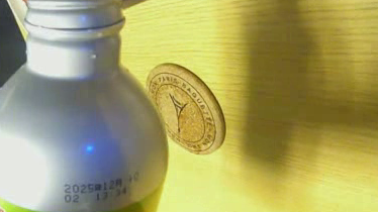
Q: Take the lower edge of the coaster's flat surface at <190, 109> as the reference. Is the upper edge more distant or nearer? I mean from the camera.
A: Nearer
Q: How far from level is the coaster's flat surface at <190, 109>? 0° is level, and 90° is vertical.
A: 3°
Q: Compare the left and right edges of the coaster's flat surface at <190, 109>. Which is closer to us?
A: Right
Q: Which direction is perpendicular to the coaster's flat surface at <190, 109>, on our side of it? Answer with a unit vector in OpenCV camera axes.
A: (-0.69, 0.49, -0.54)
